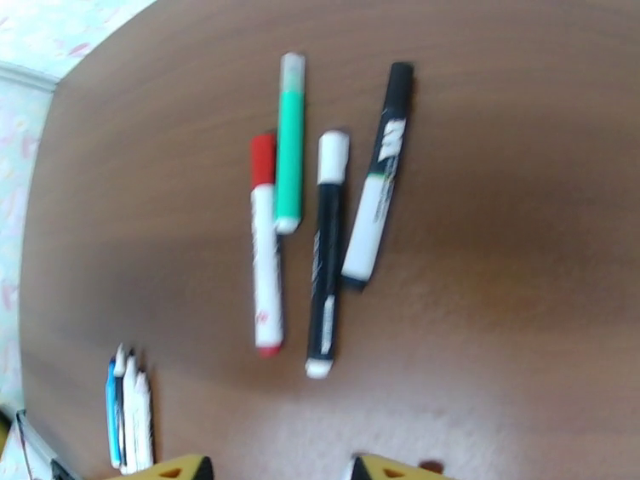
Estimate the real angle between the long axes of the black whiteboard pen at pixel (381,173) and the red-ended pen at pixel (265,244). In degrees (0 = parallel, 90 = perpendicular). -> 21 degrees
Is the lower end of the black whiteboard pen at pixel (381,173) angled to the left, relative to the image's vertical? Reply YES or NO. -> YES
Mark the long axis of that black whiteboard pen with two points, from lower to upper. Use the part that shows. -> (351,286) and (406,62)
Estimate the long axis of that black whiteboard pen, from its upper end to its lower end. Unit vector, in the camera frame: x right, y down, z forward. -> [-0.27, 0.96, -0.03]
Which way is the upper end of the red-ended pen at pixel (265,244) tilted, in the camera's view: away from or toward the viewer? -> away from the viewer
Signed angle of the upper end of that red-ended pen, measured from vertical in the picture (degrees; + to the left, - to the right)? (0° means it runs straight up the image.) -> 3
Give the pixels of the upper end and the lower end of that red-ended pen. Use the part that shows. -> (259,134) and (271,356)
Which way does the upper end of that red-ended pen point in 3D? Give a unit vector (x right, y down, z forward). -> [-0.07, -0.98, 0.17]
